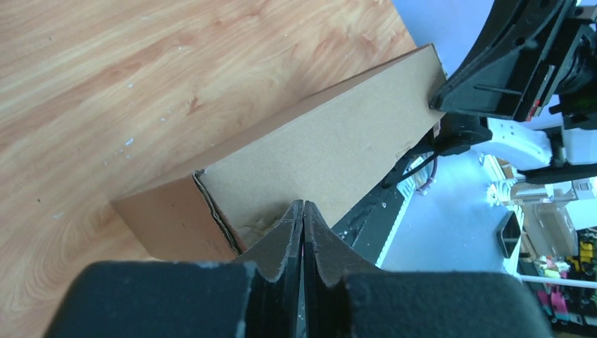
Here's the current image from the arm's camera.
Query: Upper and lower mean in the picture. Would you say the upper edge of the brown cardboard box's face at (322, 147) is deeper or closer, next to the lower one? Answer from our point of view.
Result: deeper
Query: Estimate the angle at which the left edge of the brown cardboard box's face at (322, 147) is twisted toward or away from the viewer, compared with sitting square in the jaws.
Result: toward the viewer by 36 degrees
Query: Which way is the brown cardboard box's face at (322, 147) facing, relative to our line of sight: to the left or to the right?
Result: to the right
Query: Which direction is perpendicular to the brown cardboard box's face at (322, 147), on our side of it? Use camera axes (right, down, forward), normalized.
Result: [0.59, -0.21, -0.78]
